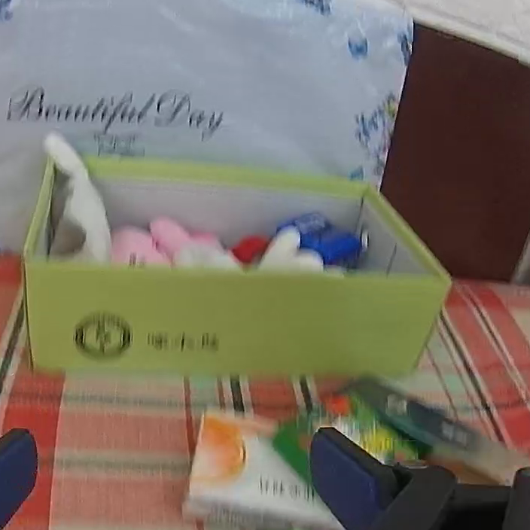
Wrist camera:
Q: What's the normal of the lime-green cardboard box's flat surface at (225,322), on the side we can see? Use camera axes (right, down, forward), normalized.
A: [0.21, 0.55, -0.80]
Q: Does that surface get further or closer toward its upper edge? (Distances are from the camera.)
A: Closer
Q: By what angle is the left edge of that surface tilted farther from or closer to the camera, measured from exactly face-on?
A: Closer by 12 degrees
